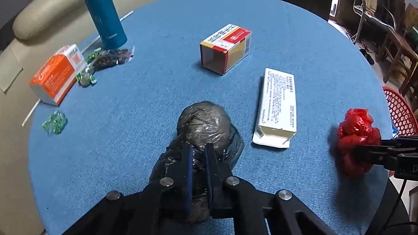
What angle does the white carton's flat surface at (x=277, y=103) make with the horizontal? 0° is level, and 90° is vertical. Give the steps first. Normal (right, down, forward): (-0.04, -0.57, -0.82)
Up: (-0.07, -0.57, -0.82)
Result: 1°.
